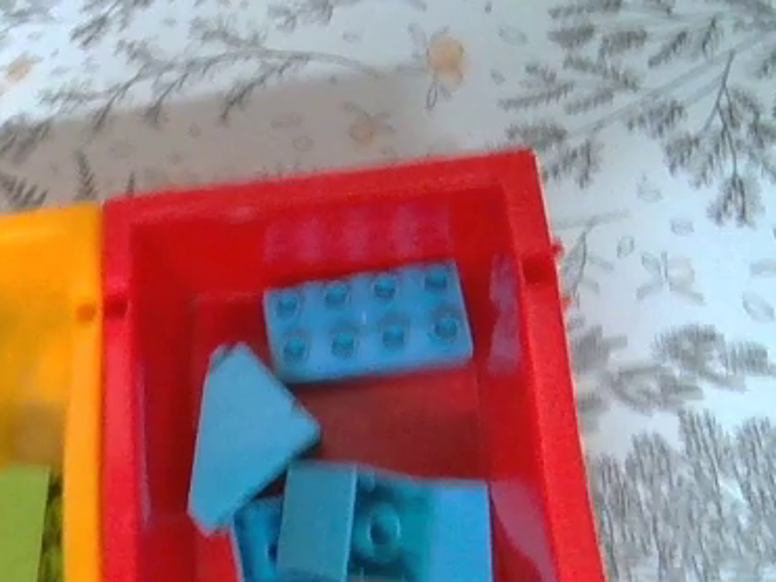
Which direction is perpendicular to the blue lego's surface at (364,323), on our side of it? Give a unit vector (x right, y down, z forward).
(0.04, -0.21, -0.98)

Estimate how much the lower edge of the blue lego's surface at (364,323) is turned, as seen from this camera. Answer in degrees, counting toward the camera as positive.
10

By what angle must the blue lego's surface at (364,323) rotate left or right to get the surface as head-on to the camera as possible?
turn it left by 1°

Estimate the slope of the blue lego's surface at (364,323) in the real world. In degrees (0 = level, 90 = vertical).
5°

